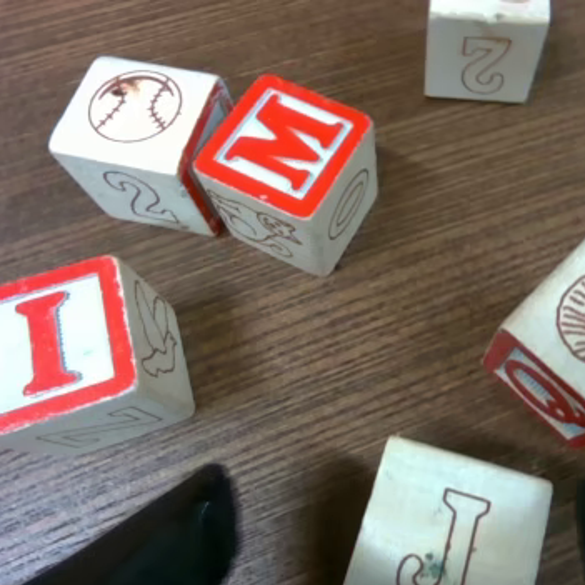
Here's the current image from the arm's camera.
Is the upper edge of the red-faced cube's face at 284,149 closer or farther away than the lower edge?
farther away
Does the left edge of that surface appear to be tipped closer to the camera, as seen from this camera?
no
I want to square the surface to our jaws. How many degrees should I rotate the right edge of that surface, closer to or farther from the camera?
turn it closer to the camera by 1°
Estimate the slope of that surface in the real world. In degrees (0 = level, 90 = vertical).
0°
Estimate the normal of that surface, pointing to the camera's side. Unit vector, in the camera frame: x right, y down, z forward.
x=-0.19, y=-0.37, z=-0.91
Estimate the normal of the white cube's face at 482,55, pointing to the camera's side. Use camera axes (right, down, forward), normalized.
x=-0.15, y=0.93, z=-0.34
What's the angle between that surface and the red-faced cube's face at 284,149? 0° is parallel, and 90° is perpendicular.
90°
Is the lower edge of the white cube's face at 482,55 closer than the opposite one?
no
